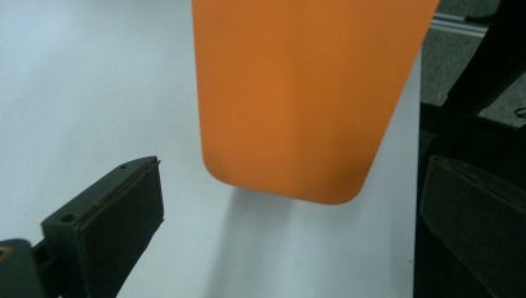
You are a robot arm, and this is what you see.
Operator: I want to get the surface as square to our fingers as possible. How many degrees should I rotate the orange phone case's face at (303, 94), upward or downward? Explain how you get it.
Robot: Normal (right, down, forward): (-0.20, 0.59, -0.78)
Fingers: (0.00, -0.30, 0.95)
Result: Turn it up by 20 degrees
